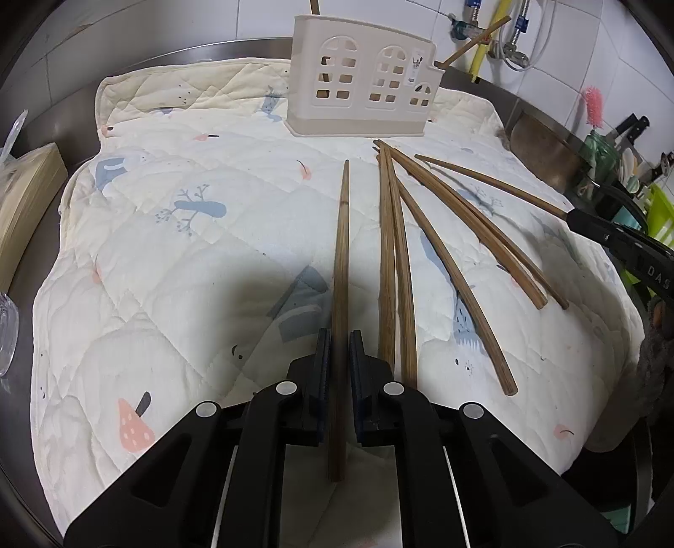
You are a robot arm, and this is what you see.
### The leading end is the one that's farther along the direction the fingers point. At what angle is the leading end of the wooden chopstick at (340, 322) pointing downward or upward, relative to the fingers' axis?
36° upward.

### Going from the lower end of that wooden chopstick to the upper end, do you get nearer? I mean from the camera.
No.

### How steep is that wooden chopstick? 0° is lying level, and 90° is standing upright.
1°.

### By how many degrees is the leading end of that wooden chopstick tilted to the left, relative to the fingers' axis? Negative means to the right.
-2

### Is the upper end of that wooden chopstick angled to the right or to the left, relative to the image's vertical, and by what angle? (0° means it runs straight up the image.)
2° to the right.

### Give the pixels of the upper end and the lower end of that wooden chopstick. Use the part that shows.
(345, 159) and (334, 481)

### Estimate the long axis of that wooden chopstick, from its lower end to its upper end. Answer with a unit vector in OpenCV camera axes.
[0.04, -0.79, 0.62]

